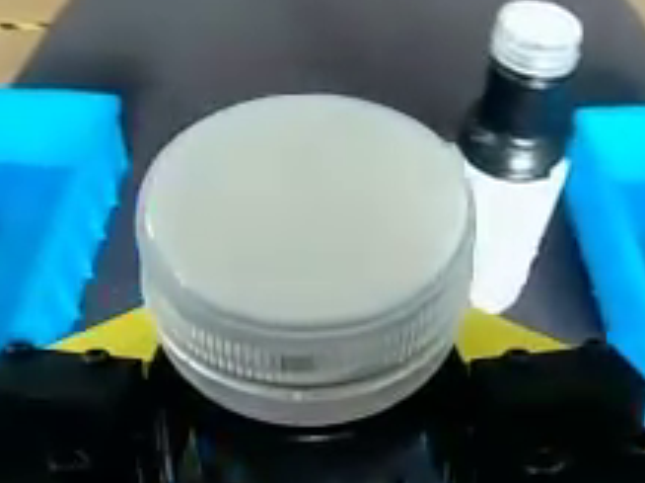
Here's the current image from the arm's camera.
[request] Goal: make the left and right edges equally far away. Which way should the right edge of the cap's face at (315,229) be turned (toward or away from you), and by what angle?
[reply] turn it 1 degree toward me
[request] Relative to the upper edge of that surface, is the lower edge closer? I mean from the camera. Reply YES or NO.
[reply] YES
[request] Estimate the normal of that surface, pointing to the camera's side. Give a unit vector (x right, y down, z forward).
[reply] (0.02, -0.59, -0.81)
